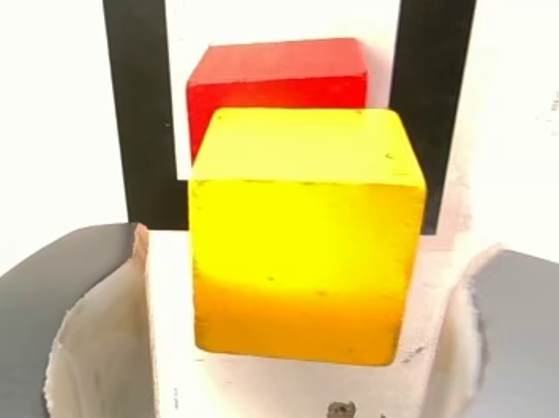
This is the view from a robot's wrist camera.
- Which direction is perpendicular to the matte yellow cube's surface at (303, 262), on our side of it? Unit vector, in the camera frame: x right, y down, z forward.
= x=-0.03, y=0.37, z=-0.93
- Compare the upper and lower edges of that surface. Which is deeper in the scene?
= The lower edge.
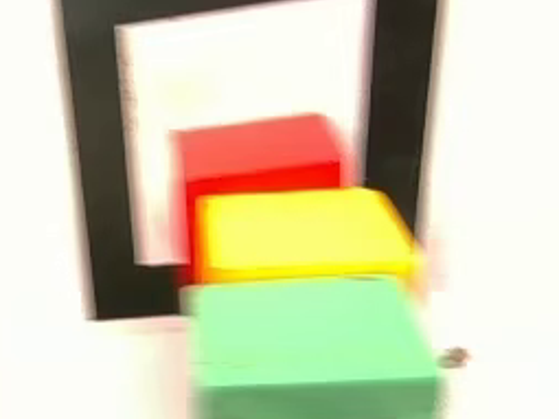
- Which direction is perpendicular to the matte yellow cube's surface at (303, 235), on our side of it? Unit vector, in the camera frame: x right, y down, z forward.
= x=-0.03, y=-0.91, z=-0.41
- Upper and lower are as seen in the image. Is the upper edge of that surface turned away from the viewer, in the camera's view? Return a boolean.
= True
